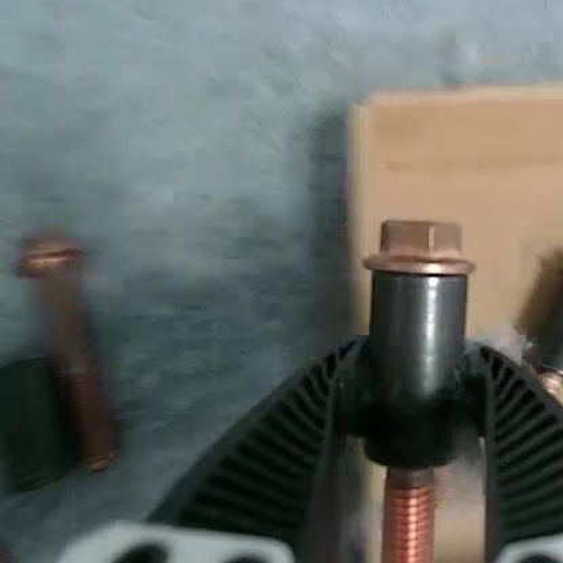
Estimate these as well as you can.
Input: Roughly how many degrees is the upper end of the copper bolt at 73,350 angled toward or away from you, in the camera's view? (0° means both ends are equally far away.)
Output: 19 degrees away
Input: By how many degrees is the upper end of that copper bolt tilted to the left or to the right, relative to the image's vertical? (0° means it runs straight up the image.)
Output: 14 degrees left
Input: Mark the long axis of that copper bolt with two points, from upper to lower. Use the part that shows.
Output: 45,234 and 102,468
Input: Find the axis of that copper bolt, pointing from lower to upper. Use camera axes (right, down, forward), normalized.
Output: (-0.32, -0.89, 0.33)
